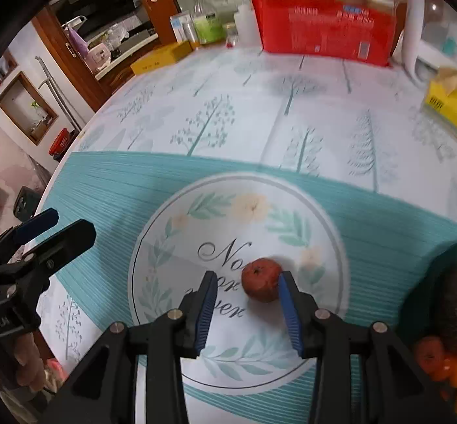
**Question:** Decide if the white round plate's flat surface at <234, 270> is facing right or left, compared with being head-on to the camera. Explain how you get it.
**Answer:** Normal (right, down, forward): (-0.26, -0.43, -0.87)
Result: Left.

